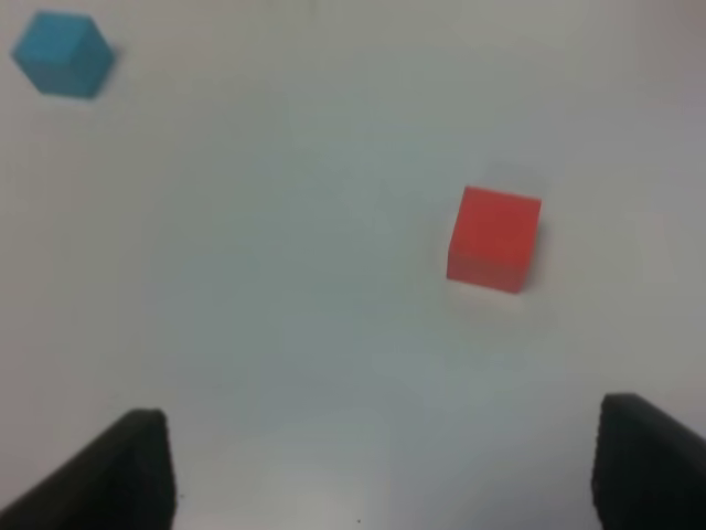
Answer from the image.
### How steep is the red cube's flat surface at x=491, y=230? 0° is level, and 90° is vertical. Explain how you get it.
Normal (right, down, forward): x=-0.14, y=-0.39, z=-0.91
Up: x=-0.09, y=-0.43, z=-0.90
Result: 4 deg

